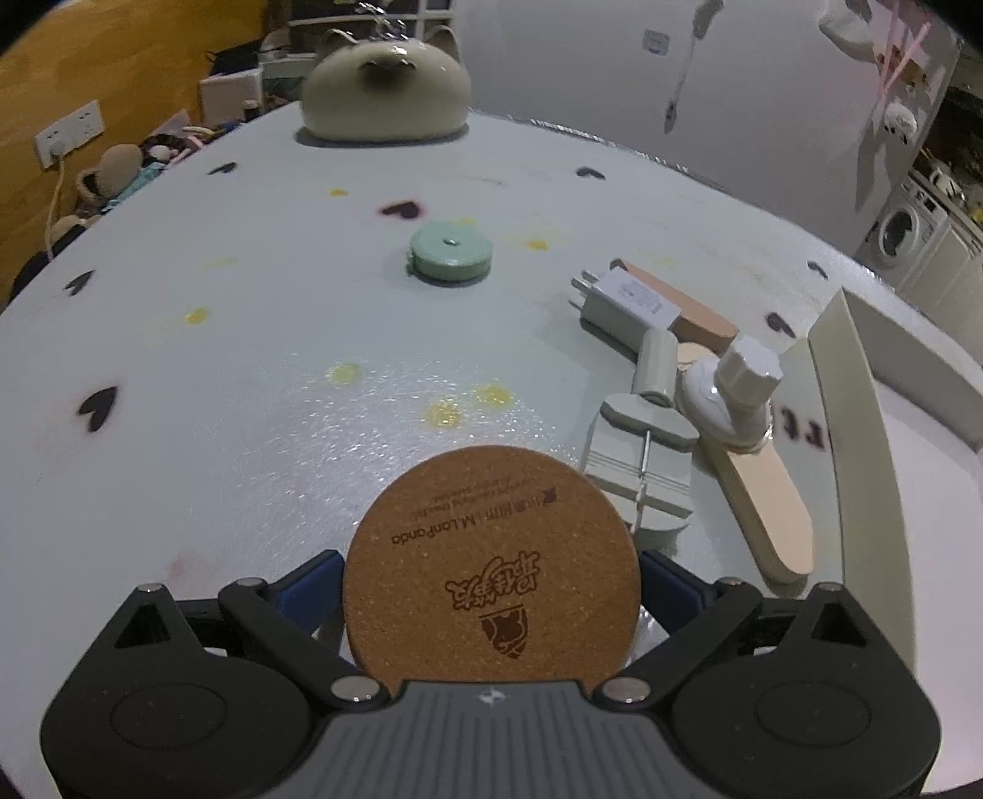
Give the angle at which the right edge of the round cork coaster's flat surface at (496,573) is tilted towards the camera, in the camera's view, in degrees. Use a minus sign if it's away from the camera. -5
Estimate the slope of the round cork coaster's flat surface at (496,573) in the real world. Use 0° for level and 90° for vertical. 14 degrees
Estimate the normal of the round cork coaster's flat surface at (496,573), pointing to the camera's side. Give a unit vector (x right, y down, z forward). x=0.08, y=-0.41, z=-0.91
